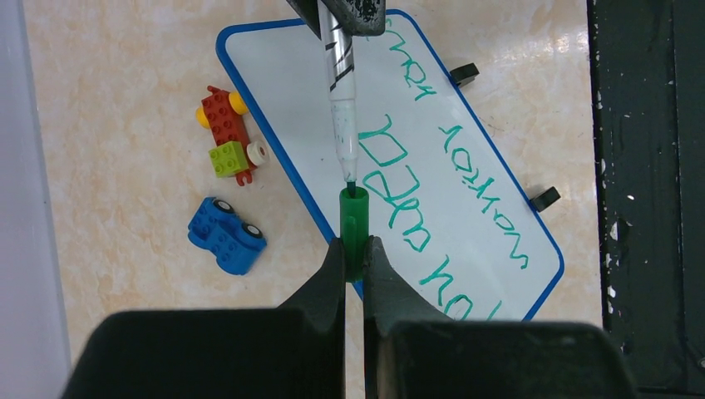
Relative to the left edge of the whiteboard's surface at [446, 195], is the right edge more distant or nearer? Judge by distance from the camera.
More distant.
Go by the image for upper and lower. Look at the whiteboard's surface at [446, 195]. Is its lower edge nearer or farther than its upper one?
Nearer.
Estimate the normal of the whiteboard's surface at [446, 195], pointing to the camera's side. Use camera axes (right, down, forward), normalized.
[0.47, -0.36, -0.81]
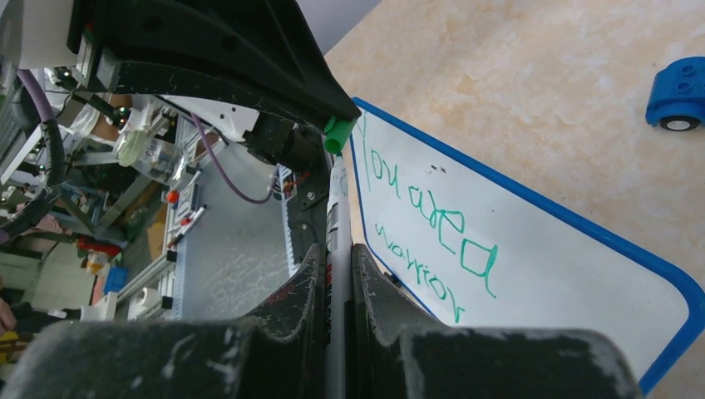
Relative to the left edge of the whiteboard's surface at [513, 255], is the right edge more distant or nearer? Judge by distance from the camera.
Nearer.
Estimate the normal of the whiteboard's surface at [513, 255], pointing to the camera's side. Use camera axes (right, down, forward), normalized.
[-0.85, 0.40, -0.34]
